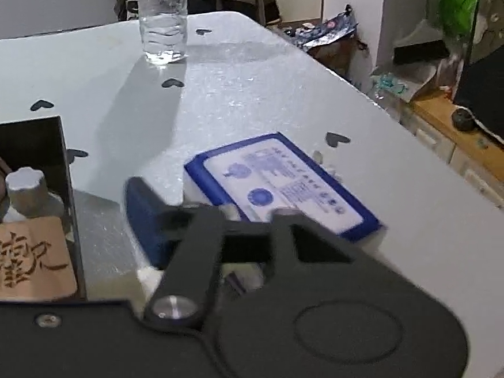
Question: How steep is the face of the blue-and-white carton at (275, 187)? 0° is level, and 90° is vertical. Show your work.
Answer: Normal (right, down, forward): x=0.11, y=-0.76, z=-0.64
Up: x=0.12, y=-0.76, z=-0.64
Result: 1°

